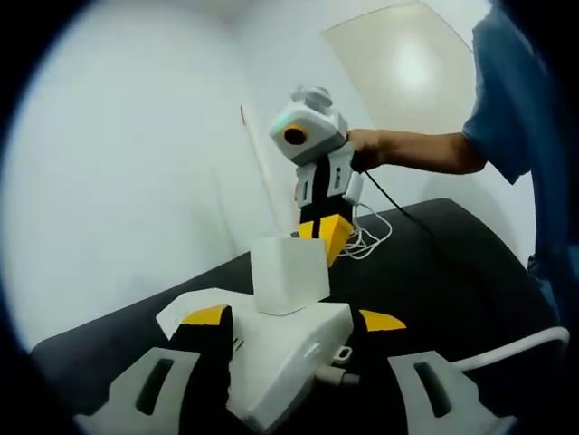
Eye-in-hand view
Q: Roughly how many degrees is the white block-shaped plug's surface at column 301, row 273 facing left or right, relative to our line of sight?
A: 48° right
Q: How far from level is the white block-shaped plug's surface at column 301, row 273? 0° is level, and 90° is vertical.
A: 89°
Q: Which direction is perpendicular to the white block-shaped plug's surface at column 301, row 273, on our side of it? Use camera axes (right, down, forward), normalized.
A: [0.70, -0.17, -0.69]
